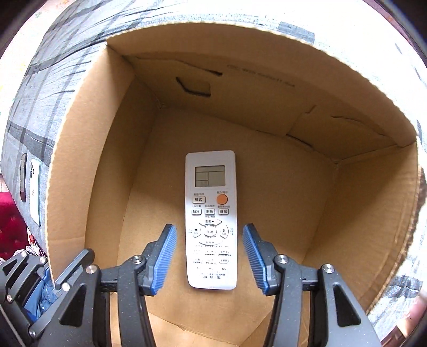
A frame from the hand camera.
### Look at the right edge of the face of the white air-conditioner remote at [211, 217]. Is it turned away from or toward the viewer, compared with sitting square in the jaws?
Toward.

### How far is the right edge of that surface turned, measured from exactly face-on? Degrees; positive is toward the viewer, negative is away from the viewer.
10

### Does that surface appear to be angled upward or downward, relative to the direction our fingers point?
Up.

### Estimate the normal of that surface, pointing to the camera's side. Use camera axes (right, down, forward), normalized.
(-0.16, -0.18, -0.97)

